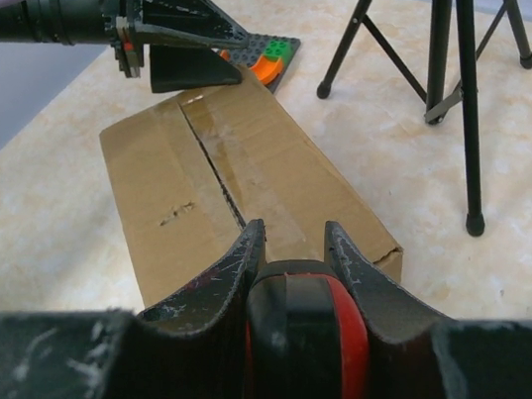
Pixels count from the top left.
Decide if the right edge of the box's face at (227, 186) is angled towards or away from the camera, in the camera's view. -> Towards.
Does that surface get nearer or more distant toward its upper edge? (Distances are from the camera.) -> More distant.
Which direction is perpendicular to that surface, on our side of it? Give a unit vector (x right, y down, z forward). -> (-0.28, -0.49, -0.83)
